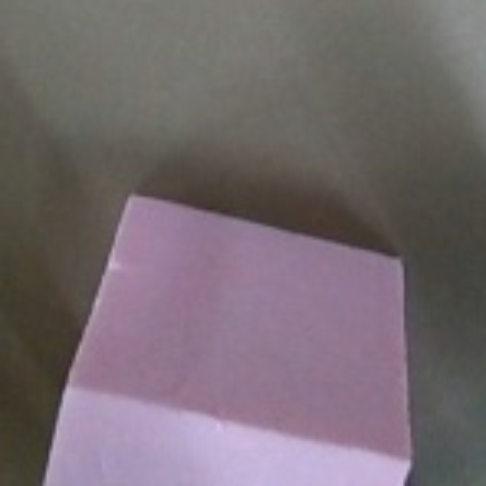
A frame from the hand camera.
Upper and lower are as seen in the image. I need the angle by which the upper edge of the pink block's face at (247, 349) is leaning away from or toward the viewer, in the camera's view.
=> 50 degrees away from the viewer
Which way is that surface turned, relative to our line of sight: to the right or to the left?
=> to the right
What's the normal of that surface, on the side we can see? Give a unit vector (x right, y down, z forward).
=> (0.24, -0.79, -0.57)
